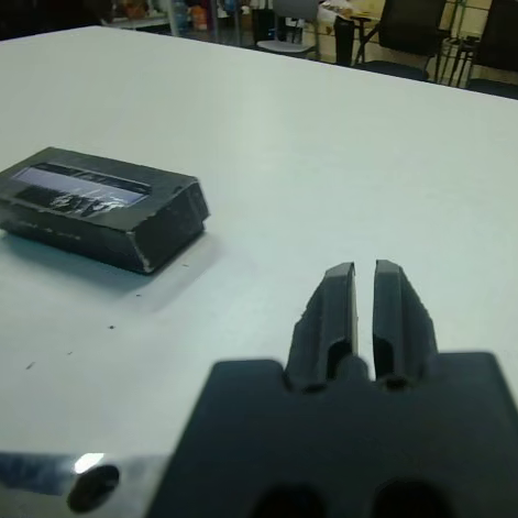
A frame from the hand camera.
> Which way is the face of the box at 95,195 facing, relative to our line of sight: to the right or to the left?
left
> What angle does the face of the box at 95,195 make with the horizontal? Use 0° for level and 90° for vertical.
5 degrees
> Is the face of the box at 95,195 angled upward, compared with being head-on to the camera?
yes
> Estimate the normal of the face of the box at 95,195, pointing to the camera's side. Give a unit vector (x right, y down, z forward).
x=-0.16, y=-0.72, z=-0.67
